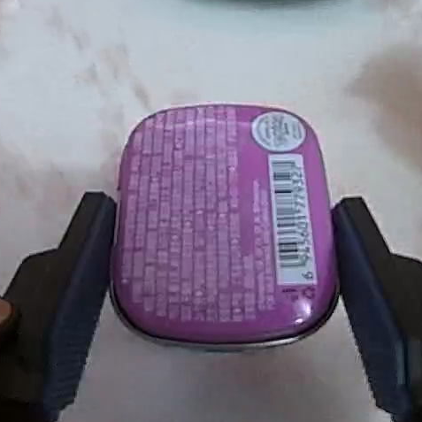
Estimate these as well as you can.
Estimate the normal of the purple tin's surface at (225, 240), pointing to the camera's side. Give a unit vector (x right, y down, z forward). x=-0.01, y=-0.44, z=-0.90
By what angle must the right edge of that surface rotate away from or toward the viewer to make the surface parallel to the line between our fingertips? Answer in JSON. {"turn": "away", "degrees": 1}
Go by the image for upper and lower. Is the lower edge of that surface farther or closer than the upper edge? Closer.
